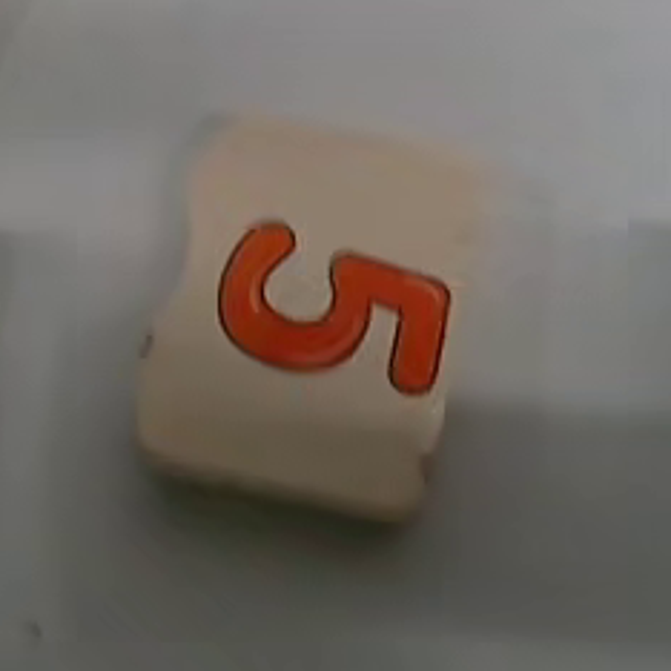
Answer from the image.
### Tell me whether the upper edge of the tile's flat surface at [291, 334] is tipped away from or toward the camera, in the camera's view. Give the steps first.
Normal (right, down, forward): x=0.01, y=-0.41, z=-0.91
Result: Away.

